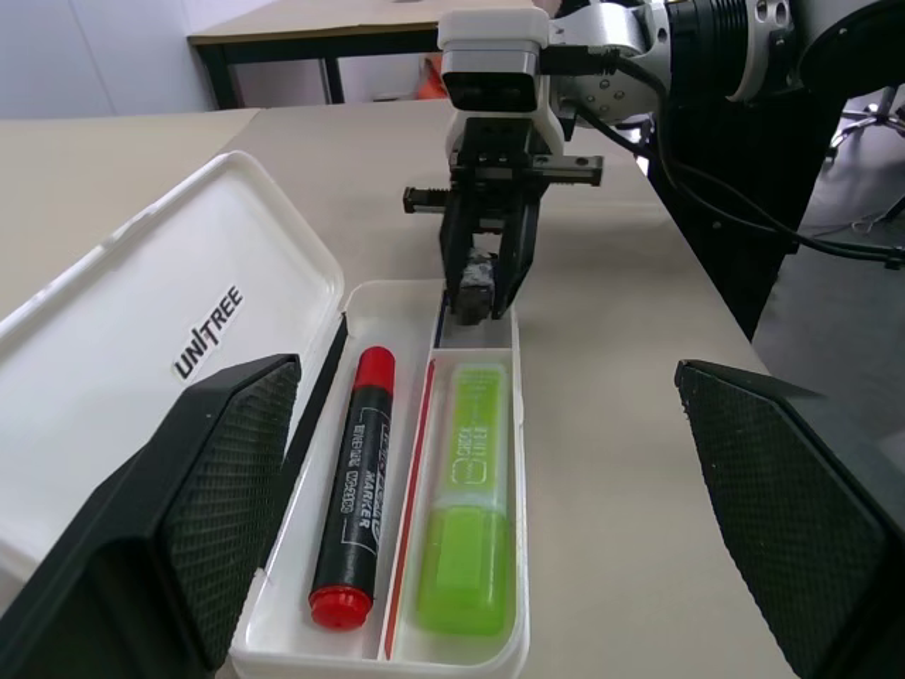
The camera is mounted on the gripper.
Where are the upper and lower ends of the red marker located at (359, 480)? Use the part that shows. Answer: (380, 347) and (336, 630)
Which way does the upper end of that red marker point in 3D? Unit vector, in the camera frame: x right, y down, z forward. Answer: (-0.01, -0.60, 0.80)
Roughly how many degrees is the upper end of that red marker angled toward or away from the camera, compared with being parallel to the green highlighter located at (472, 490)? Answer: 0 degrees.
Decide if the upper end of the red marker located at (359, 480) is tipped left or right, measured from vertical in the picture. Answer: Right.
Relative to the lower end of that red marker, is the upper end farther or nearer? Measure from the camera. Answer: Farther.
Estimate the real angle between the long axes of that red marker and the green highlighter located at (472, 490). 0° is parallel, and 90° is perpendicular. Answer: 6 degrees.
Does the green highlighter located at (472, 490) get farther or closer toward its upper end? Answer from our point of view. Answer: Farther.
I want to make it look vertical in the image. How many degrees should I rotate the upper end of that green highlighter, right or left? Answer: Turn it 5 degrees left.
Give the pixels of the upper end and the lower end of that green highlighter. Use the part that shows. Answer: (483, 361) and (460, 634)
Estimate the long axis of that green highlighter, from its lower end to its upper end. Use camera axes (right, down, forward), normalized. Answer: (0.09, -0.58, 0.81)
